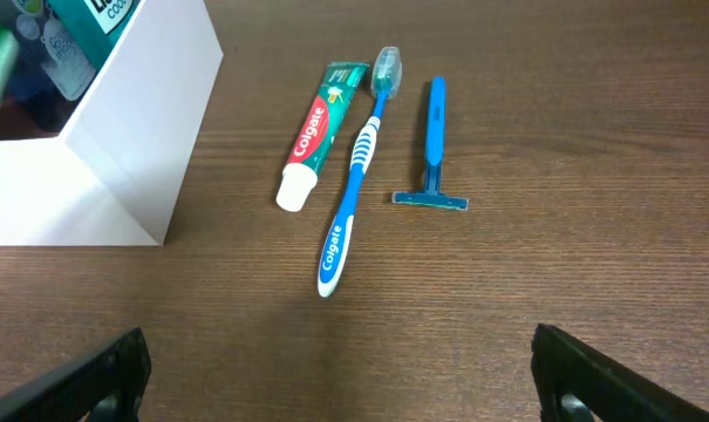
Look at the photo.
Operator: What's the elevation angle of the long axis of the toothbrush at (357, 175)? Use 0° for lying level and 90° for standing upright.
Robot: 1 deg.
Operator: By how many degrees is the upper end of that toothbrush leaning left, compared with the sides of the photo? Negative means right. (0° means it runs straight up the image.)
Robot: -17
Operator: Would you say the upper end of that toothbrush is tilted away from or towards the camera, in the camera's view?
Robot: Away from the camera.
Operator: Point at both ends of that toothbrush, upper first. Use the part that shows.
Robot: (396, 47) and (320, 296)
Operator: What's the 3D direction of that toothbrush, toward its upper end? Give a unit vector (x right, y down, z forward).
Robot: (0.24, -0.83, 0.50)
